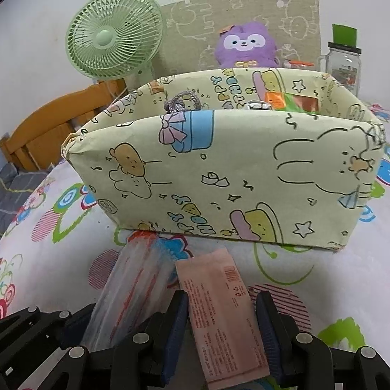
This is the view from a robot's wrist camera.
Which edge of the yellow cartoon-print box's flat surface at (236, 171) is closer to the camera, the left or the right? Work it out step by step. Normal (right, down, forward): (-0.25, 0.71, -0.66)
Result: The right edge
